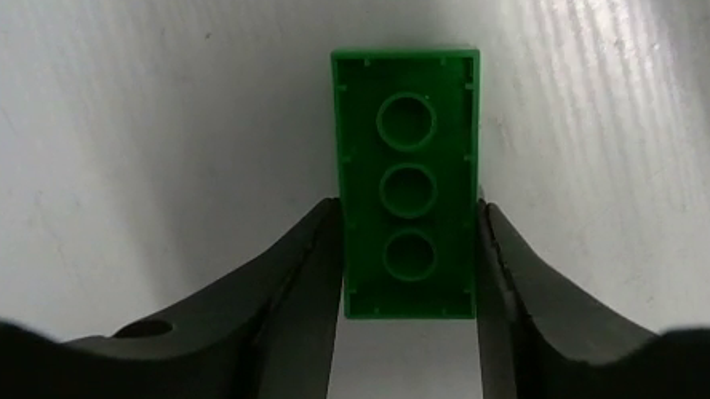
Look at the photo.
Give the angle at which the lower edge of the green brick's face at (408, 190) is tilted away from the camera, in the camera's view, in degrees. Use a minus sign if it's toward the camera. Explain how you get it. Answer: Normal (right, down, forward): [-0.12, 0.30, -0.95]
Result: 17
